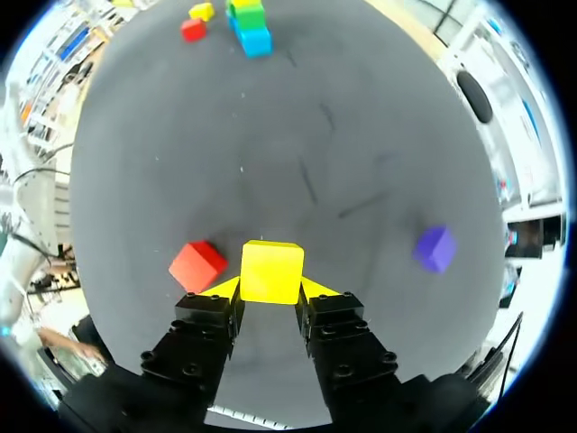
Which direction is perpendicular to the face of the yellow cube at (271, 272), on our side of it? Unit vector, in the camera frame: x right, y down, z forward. (0.03, -0.03, -1.00)
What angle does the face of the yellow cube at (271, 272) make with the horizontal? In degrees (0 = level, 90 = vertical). 2 degrees
